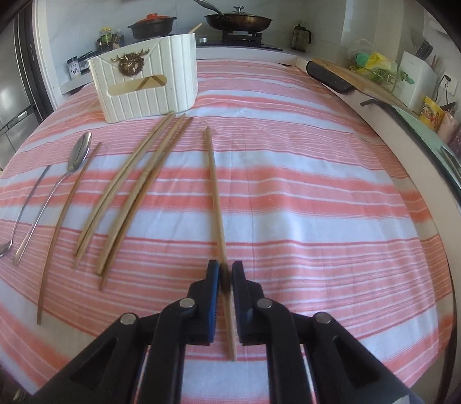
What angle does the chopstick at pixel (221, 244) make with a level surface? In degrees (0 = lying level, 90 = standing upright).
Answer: 1 degree
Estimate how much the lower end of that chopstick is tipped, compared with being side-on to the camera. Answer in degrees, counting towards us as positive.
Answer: 39
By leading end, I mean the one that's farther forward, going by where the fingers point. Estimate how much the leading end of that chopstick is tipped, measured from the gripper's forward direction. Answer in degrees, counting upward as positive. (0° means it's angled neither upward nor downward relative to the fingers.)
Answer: 41
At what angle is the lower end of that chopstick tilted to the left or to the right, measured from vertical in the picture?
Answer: 7 degrees to the right
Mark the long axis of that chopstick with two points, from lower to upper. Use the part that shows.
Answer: (235, 360) and (208, 126)
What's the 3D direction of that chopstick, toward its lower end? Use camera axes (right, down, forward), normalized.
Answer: [0.13, 0.78, -0.61]
